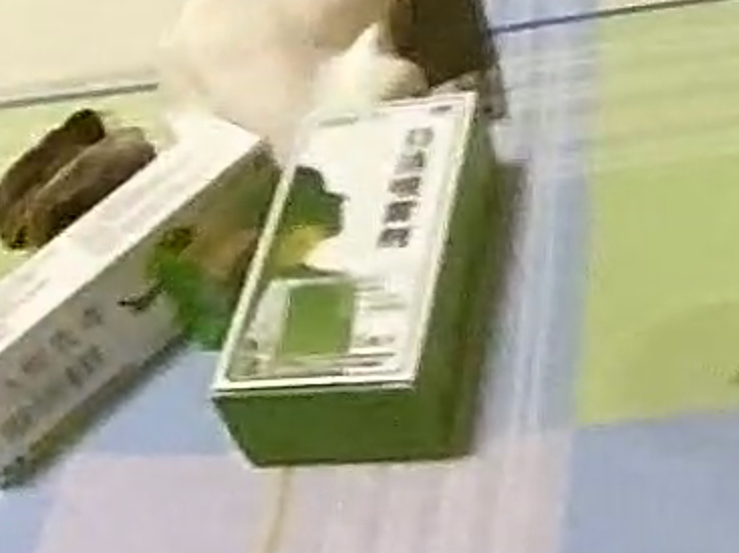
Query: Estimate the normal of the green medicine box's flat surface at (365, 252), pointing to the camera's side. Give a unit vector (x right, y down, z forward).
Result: [-0.28, -0.70, -0.66]
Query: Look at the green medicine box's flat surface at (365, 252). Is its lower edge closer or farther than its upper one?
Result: closer
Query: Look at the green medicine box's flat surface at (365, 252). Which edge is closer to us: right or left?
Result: the right edge
